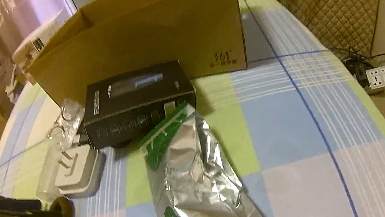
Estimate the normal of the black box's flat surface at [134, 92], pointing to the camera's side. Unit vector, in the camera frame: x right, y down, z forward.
[-0.04, -0.72, -0.69]
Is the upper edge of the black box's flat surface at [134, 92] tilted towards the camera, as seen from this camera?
no
